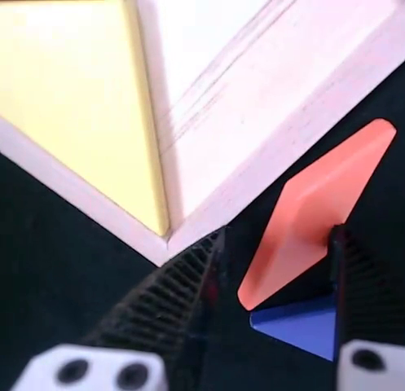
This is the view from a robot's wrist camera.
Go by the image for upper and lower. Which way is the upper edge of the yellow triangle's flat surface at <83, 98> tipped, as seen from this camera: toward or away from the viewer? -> Toward the viewer.
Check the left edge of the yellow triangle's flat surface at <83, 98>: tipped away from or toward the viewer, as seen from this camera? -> Away from the viewer.
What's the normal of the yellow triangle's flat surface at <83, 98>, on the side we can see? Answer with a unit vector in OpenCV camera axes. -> x=-0.15, y=0.43, z=-0.89
